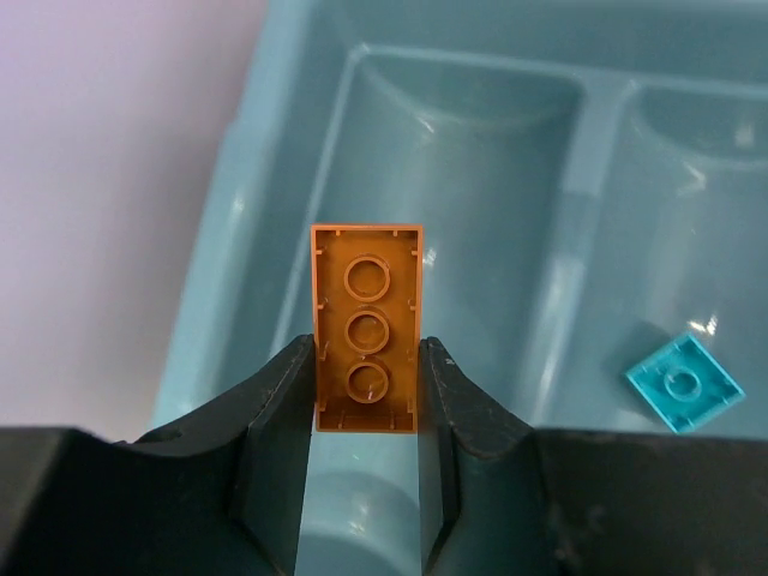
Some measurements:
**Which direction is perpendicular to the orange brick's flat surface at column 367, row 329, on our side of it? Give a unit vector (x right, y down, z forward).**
x=0.01, y=0.08, z=-1.00

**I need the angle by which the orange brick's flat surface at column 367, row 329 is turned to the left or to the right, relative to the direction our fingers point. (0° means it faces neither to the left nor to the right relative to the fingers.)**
0°

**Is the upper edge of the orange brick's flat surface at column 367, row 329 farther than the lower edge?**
no

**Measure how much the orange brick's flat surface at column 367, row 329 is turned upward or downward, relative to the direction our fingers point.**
45° up

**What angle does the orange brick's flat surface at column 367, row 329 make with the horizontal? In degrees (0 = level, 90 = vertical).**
18°

